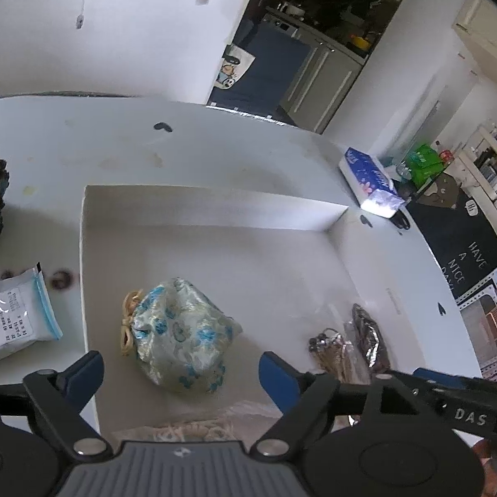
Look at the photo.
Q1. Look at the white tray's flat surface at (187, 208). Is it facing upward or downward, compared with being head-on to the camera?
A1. down

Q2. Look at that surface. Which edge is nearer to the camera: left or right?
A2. left

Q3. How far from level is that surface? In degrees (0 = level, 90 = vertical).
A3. 83 degrees

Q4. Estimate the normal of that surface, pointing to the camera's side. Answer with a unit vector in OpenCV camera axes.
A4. [0.38, 0.73, -0.57]

